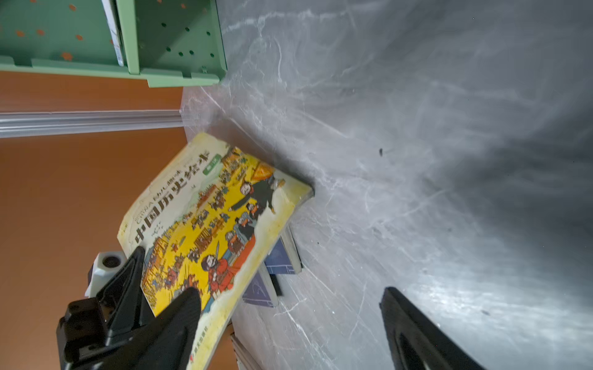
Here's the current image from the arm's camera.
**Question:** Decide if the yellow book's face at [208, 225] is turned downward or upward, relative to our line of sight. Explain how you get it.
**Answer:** Normal (right, down, forward): (-0.39, -0.41, -0.82)
Result: Upward

